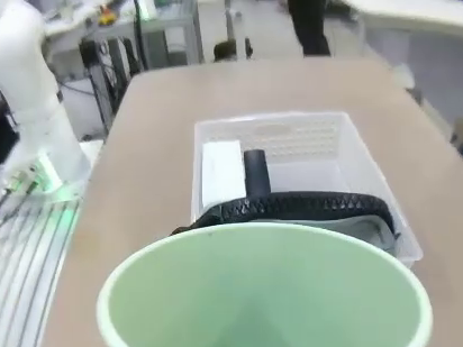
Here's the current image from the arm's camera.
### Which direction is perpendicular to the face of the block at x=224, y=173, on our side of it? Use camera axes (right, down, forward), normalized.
(-0.11, -0.82, -0.57)

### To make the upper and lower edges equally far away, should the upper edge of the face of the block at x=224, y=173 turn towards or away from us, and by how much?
Turn it 55 degrees towards us.

